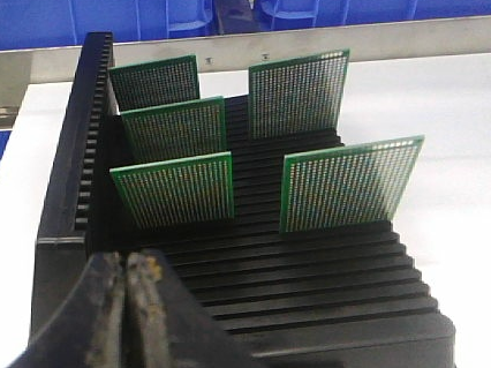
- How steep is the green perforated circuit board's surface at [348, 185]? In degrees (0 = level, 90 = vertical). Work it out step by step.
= Normal (right, down, forward): [0.21, 0.82, -0.52]
Up: [0.03, -0.82, -0.57]
Result: 68°
